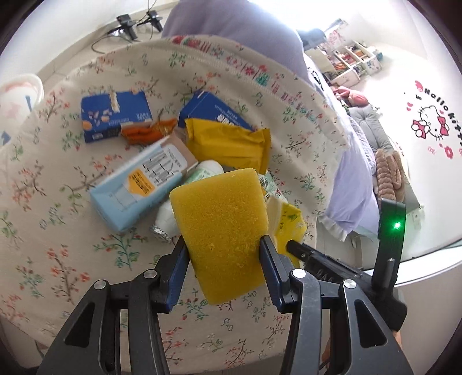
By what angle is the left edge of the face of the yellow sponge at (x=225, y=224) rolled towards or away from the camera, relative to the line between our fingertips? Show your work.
Normal (right, down, forward): (0.20, -0.06, -0.98)
Line between the fingertips: (1.00, 0.01, 0.04)
Result: 9 degrees towards

